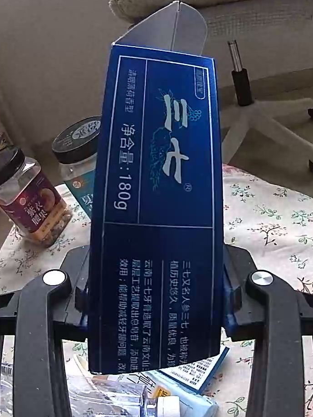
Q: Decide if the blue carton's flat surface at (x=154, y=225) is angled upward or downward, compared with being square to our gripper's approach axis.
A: up
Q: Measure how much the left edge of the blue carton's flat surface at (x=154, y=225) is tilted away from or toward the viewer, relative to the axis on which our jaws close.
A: toward by 12 degrees
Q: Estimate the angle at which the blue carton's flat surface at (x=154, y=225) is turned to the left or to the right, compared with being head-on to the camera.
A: right by 11 degrees
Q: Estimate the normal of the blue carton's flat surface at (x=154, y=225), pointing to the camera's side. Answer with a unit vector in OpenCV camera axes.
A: (0.20, -0.06, -0.98)
